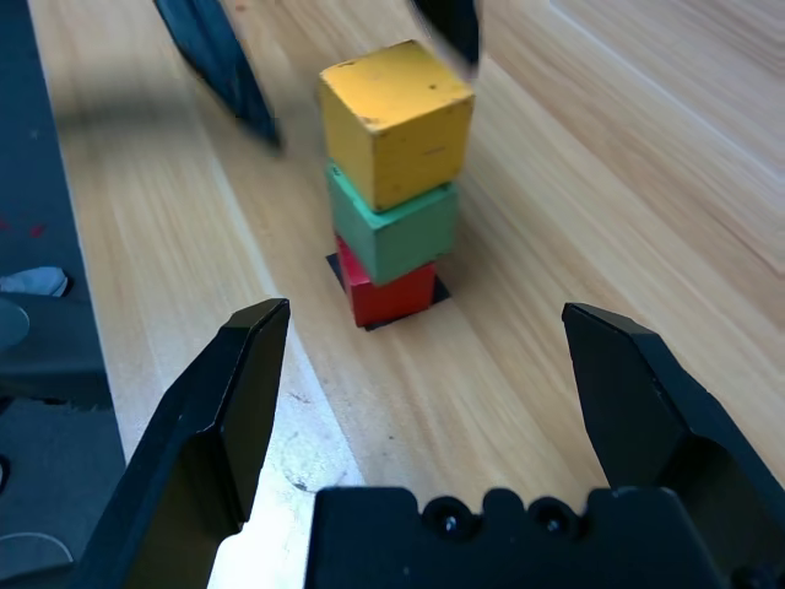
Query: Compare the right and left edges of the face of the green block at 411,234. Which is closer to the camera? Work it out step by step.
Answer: Normal (right, down, forward): [0.49, 0.70, -0.51]
Result: left
